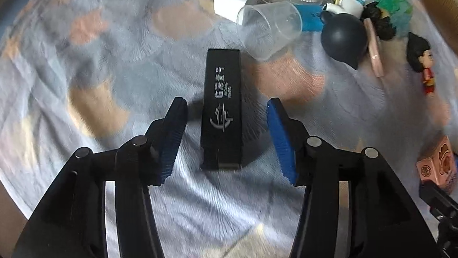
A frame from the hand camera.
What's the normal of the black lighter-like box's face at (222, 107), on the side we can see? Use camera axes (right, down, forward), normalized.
[0.02, -0.22, -0.97]
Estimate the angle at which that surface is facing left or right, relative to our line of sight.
0°
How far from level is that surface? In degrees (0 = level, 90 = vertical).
1°
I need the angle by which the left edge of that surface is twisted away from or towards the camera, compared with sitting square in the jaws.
1° away from the camera
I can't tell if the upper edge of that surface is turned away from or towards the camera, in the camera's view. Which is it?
away from the camera
